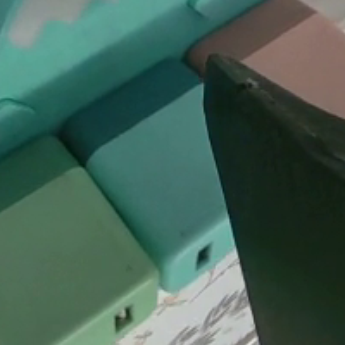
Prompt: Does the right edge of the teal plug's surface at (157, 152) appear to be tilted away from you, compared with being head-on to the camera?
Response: Yes

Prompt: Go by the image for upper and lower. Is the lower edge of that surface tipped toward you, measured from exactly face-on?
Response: Yes

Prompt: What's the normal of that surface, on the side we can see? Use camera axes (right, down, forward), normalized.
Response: x=0.17, y=-0.29, z=-0.94

